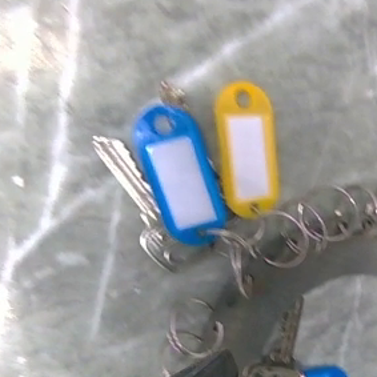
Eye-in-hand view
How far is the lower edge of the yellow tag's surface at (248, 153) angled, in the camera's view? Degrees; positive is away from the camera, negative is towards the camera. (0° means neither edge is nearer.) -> 4
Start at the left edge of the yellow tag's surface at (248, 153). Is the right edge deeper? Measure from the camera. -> yes
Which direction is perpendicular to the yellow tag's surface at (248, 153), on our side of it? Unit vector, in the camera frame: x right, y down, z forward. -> (0.17, 0.12, -0.98)
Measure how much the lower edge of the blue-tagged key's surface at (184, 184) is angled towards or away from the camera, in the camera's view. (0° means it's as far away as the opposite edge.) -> 7° away from the camera
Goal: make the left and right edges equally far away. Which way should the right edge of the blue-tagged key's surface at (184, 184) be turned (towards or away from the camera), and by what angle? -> turn it 6° towards the camera
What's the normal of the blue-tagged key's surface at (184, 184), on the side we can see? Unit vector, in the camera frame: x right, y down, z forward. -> (0.12, 0.13, -0.98)
